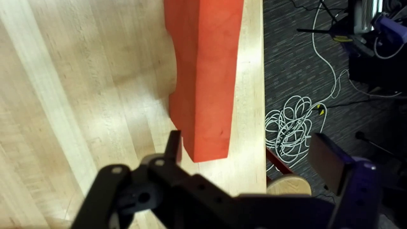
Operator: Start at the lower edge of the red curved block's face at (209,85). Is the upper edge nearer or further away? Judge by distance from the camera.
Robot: nearer
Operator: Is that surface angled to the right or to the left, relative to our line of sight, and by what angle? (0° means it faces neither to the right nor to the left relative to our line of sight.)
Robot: 22° right
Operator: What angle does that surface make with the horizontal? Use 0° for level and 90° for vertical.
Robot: 1°
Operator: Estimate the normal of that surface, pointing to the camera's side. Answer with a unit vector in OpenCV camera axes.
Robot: (0.34, 0.38, -0.86)
